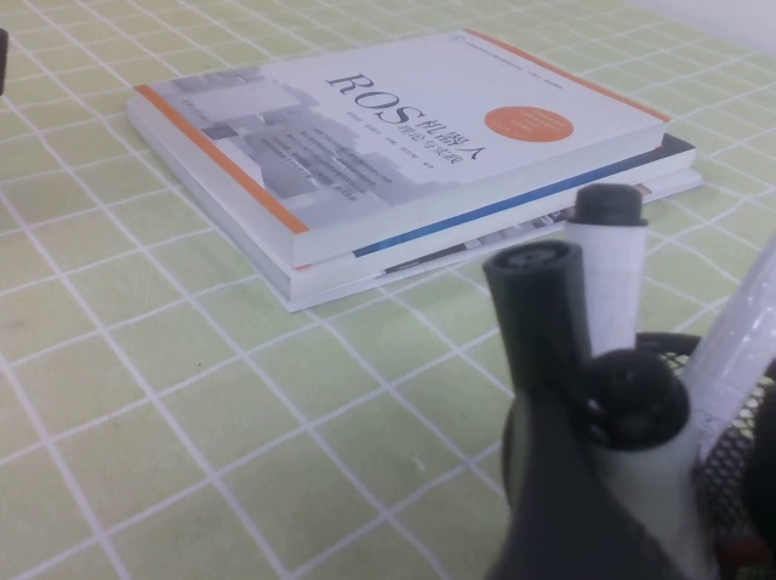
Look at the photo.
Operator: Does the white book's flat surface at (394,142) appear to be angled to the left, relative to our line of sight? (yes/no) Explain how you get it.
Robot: Normal (right, down, forward): (0.08, -0.79, -0.61)
Result: no
